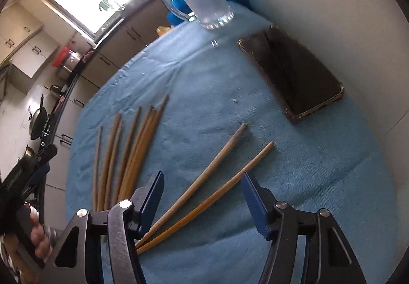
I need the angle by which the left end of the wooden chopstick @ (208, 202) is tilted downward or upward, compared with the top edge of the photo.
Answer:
39 degrees down
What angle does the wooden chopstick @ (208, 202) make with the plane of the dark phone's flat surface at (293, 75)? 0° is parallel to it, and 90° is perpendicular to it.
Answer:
3 degrees
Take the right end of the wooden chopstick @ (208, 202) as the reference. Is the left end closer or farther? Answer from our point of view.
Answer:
farther
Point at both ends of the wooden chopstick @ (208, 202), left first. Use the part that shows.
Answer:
(137, 252) and (272, 142)
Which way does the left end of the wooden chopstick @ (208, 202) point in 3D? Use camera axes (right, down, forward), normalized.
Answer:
x=-0.71, y=0.70, z=0.09
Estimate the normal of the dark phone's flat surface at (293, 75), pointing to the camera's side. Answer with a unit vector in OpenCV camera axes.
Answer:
x=-0.50, y=-0.31, z=-0.81
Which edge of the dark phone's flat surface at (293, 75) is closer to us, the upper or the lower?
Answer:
lower
